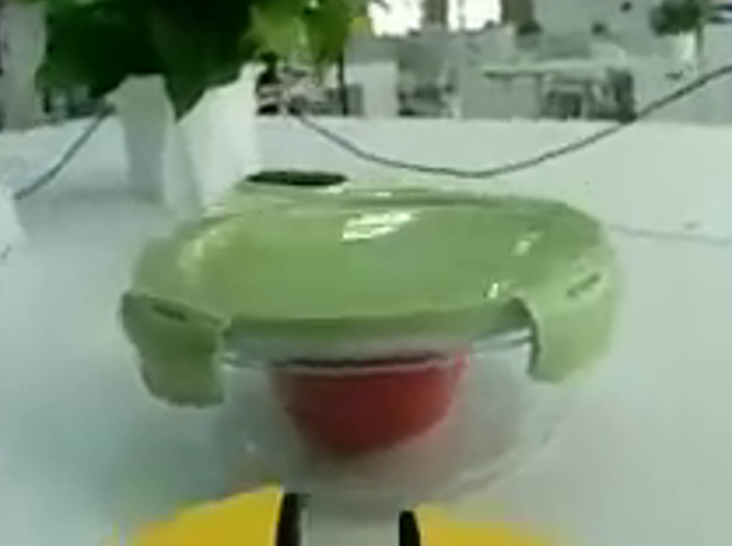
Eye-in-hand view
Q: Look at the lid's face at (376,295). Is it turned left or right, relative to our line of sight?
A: left
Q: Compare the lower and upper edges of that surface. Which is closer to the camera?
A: lower
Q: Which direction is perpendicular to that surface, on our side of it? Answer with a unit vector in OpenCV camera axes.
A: (-0.09, -0.95, -0.29)
